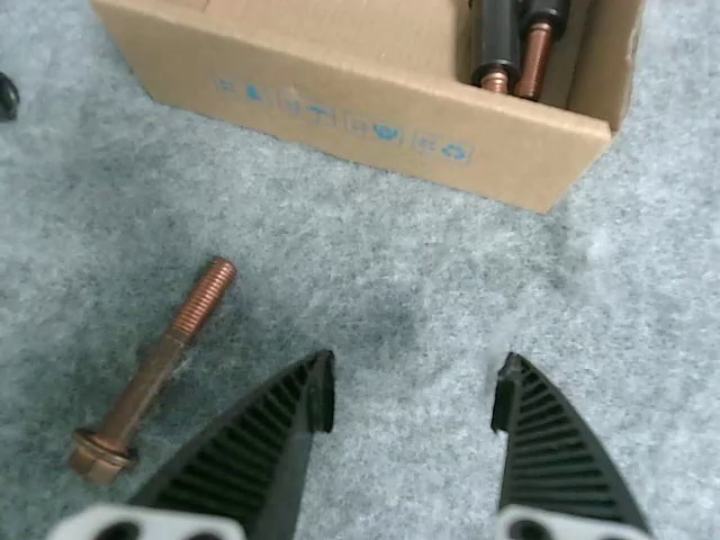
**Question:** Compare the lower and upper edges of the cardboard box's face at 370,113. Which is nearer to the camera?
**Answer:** Upper.

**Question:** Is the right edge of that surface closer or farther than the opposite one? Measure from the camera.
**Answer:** Closer.

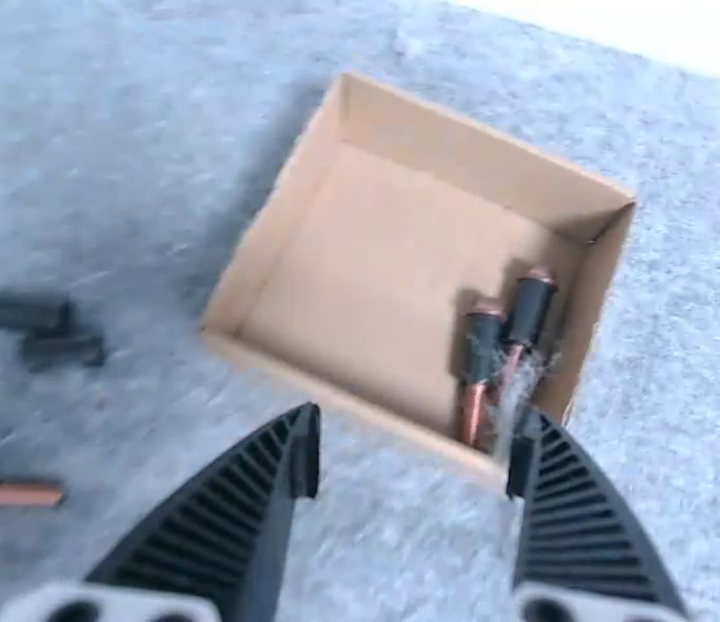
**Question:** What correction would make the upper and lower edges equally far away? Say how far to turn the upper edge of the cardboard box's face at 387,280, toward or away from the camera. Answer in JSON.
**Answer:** {"turn": "toward", "degrees": 21}

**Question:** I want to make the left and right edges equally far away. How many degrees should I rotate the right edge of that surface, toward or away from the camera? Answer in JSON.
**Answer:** {"turn": "toward", "degrees": 7}

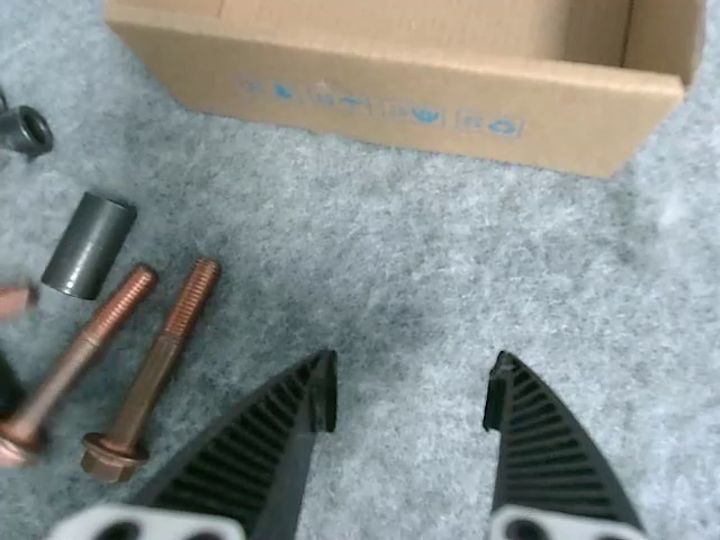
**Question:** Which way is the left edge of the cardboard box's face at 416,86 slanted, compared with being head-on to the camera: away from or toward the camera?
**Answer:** Away.

